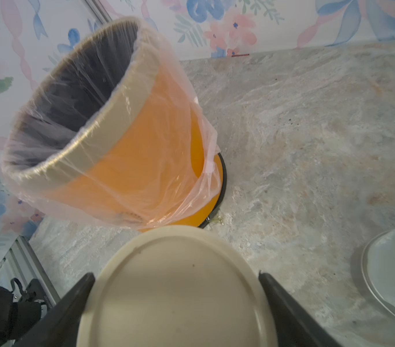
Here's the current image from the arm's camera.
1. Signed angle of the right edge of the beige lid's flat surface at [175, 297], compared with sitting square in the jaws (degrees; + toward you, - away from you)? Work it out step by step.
Normal (right, down, forward): x=0.01, y=-0.41, z=-0.91
Line between the fingertips: x=1.00, y=0.01, z=0.07
Result: 3
